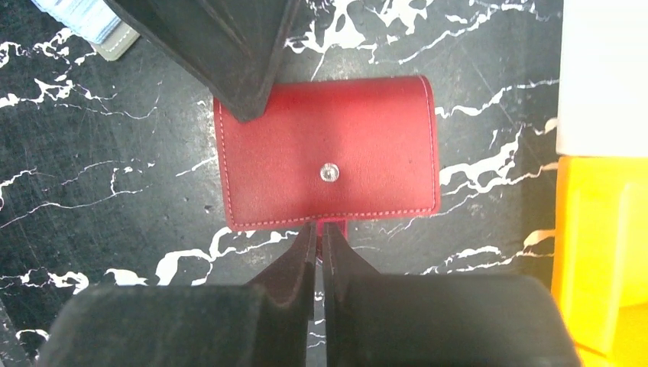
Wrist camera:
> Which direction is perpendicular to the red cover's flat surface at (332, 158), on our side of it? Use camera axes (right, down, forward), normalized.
x=0.01, y=0.07, z=-1.00
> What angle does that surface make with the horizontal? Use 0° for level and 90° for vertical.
7°.
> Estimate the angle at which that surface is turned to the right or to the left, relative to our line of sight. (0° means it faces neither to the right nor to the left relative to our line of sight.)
2° right.
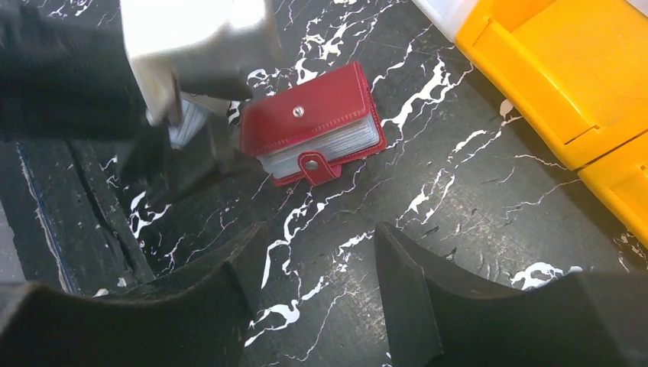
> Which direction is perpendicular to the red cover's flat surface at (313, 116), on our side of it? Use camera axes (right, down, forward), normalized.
x=-0.34, y=-0.41, z=-0.85
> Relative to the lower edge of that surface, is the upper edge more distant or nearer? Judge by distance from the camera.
More distant.
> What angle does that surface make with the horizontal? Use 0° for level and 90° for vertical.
14°.
